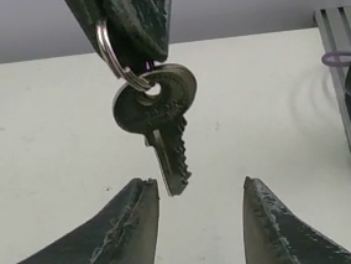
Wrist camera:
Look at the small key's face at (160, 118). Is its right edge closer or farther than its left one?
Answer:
farther
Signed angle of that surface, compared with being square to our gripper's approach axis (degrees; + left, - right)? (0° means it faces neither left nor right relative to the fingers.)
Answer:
-26
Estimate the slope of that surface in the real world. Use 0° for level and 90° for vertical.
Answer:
83 degrees
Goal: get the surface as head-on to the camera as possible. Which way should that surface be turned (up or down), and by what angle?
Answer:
turn it 32 degrees up
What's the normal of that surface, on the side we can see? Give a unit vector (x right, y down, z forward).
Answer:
[0.38, 0.52, -0.76]
